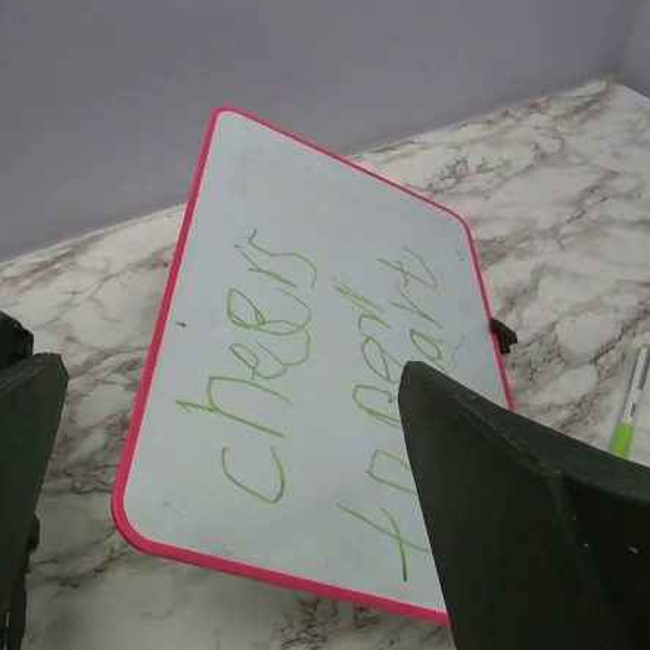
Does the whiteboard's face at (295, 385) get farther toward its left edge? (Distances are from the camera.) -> no
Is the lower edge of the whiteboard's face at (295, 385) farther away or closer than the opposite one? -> closer
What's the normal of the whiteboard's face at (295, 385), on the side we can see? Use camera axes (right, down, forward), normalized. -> [0.51, -0.55, -0.66]
